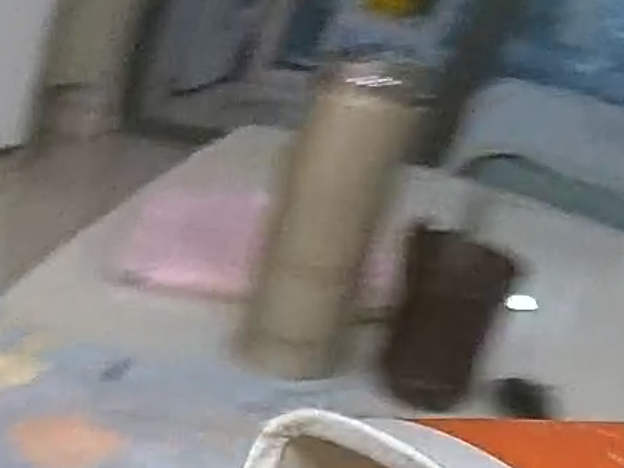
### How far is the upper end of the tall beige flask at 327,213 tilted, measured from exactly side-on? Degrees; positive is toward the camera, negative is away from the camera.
17

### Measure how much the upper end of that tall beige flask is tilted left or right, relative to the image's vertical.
Right by 18°.

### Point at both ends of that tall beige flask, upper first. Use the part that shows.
384,55 and 282,376

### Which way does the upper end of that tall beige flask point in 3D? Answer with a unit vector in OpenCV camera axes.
[0.24, -0.92, -0.31]

